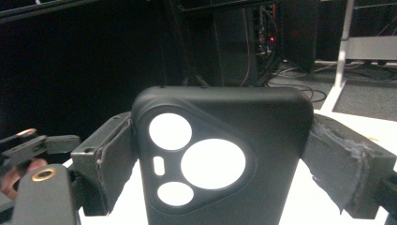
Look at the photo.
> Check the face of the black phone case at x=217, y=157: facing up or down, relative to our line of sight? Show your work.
Normal (right, down, forward): (0.02, 0.32, -0.95)
Result: down
